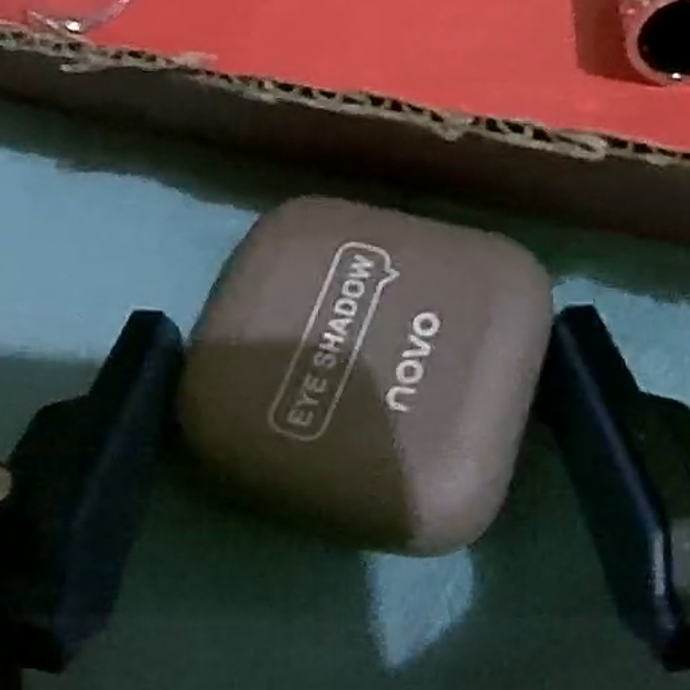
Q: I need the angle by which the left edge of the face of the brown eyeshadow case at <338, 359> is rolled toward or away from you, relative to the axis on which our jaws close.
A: away from me by 6 deg
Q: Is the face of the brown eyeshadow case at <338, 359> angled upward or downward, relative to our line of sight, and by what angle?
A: upward by 21 deg
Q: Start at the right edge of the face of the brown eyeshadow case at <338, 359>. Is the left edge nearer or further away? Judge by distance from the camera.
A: further away
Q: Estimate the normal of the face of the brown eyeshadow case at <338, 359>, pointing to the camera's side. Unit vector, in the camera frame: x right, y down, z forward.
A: (-0.12, -0.37, -0.92)
